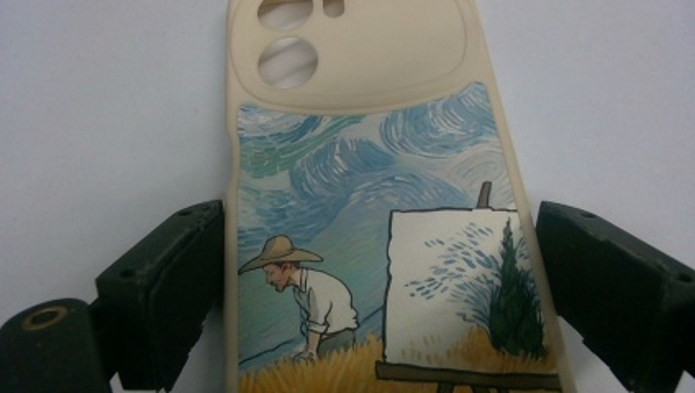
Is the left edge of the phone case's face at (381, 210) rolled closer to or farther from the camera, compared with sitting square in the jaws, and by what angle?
farther from the camera by 2°
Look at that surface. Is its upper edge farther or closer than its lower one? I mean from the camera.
farther
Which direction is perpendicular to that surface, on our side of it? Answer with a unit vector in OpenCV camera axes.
(-0.04, -0.37, -0.93)
